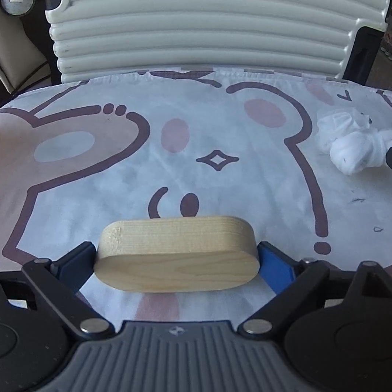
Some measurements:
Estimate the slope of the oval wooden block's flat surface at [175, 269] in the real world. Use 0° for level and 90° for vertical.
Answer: 76°
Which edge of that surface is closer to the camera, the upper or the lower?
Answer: The upper edge
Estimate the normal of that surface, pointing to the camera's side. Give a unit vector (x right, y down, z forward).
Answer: x=0.04, y=0.65, z=-0.76
